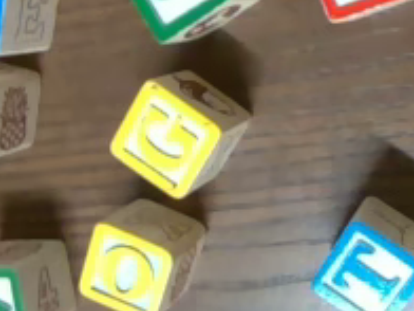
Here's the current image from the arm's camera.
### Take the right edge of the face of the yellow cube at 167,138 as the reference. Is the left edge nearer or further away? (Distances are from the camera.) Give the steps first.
Normal (right, down, forward): x=-0.37, y=0.23, z=-0.90
Result: further away

